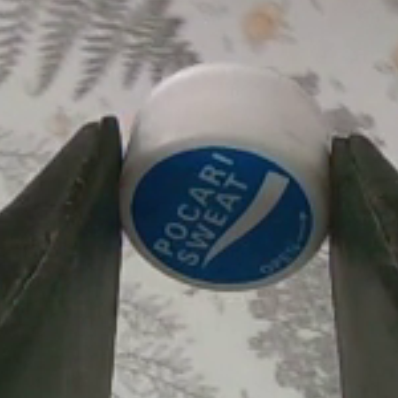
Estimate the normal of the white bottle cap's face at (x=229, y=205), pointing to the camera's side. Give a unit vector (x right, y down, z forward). x=-0.06, y=0.57, z=-0.82
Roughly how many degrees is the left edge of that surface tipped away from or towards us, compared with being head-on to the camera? Away by 2°
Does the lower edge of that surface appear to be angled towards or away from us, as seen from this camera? Away
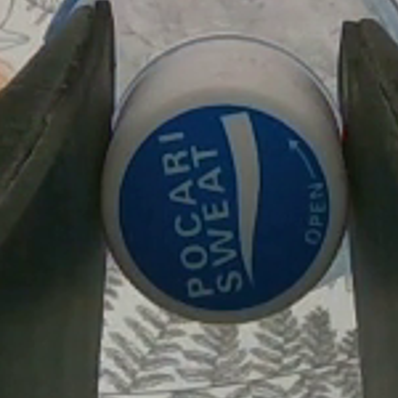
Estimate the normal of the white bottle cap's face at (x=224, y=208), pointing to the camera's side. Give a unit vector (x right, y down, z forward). x=-0.02, y=0.25, z=-0.97
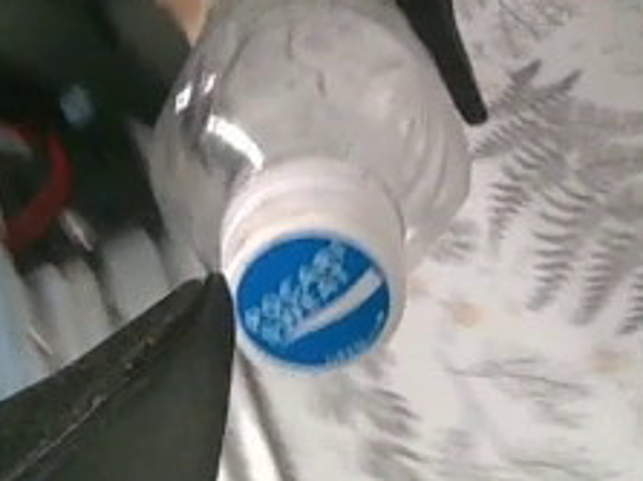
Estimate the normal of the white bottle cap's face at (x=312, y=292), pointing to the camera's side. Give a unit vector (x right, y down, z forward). x=0.04, y=0.35, z=-0.94
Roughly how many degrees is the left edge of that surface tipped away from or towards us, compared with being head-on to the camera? Towards by 2°
